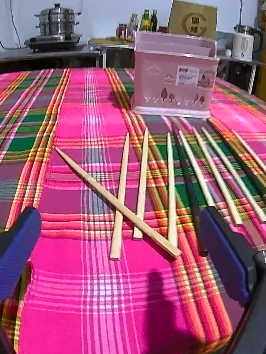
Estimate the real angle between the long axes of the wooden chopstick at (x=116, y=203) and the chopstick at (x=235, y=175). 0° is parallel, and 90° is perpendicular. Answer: 36°
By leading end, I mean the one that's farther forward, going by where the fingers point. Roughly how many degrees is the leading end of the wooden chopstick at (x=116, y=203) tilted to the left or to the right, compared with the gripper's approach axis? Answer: 40° to the left
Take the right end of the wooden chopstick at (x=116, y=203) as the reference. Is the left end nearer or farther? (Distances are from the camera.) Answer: Farther
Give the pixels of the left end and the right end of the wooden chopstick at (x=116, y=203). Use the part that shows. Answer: (x=54, y=147) and (x=179, y=255)
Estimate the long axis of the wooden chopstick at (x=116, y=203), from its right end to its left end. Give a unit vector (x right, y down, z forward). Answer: x=-0.67, y=-0.48, z=0.57
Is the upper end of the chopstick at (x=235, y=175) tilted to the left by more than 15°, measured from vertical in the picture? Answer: Yep
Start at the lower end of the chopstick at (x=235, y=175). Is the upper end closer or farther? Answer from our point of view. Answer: Farther
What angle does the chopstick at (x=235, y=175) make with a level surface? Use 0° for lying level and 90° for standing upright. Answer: 0°
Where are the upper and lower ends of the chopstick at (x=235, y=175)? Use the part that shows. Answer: (x=201, y=128) and (x=265, y=222)
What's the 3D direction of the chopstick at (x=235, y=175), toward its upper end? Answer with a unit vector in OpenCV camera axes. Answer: x=-0.10, y=-0.63, z=0.77
